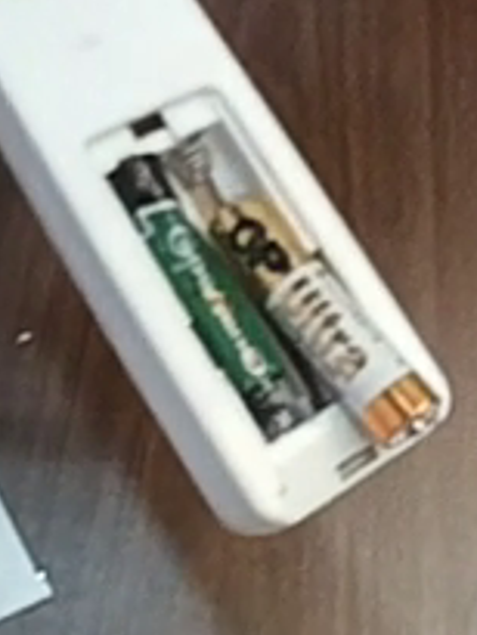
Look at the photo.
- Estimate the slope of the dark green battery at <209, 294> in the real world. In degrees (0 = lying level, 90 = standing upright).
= 15 degrees
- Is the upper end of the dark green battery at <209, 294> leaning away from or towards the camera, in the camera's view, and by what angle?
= Away by 6 degrees
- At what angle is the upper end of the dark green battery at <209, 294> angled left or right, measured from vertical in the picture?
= Left by 33 degrees
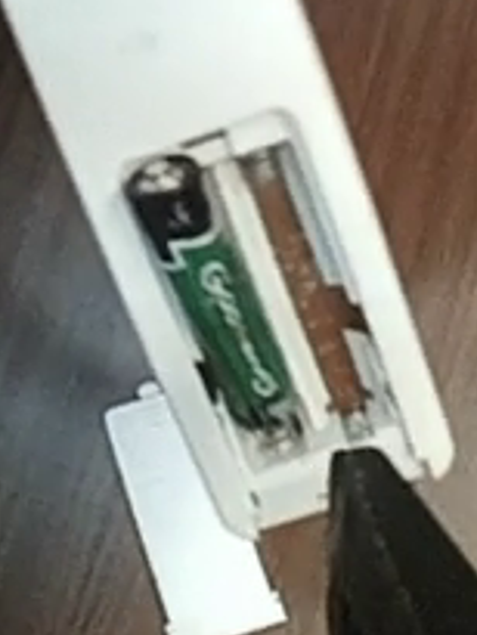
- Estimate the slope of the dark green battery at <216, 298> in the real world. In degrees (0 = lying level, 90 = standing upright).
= 46 degrees
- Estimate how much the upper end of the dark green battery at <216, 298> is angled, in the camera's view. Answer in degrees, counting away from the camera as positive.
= -32
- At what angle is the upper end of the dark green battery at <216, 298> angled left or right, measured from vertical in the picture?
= Left by 25 degrees
